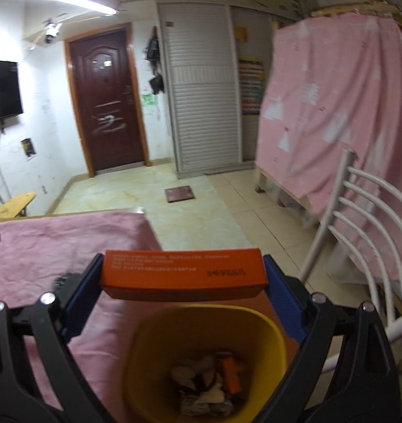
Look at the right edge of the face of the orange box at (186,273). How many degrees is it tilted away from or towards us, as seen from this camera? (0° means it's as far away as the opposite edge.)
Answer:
3° away
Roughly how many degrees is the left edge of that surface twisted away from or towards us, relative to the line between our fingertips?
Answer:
2° towards
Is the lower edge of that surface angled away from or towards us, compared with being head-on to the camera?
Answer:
towards
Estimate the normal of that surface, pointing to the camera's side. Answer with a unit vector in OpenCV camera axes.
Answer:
[0.10, -0.57, -0.81]
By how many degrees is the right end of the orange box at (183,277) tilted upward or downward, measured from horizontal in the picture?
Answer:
3° up
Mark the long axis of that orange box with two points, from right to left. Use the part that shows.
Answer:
(266,269) and (101,277)
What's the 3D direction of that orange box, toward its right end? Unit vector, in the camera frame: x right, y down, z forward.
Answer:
[0.99, -0.03, 0.15]
